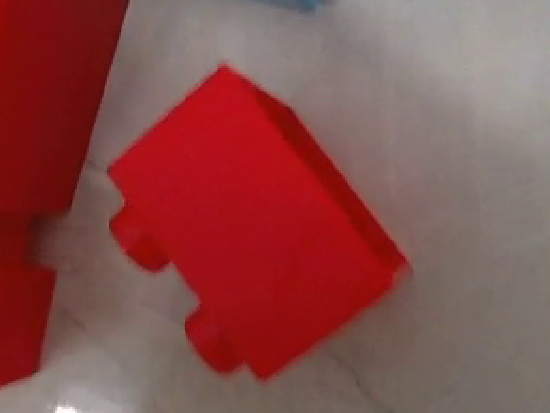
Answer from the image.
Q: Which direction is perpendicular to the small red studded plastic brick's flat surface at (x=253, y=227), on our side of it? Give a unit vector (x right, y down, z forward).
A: [-0.28, 0.00, -0.96]
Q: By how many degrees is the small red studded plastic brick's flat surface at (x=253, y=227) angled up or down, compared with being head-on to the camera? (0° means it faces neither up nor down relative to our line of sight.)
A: Down by 1 degree
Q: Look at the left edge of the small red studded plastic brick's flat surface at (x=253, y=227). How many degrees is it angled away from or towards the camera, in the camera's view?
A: Away by 18 degrees
